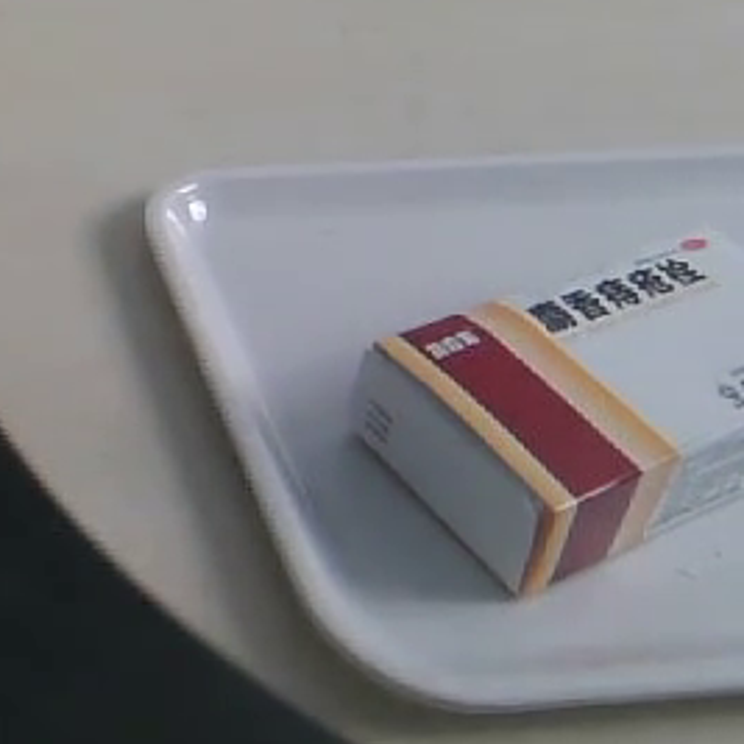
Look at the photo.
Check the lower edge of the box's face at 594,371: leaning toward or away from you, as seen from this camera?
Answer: toward
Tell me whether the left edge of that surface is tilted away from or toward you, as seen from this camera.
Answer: toward
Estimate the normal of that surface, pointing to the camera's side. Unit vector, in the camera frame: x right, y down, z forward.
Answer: [0.25, -0.72, -0.65]
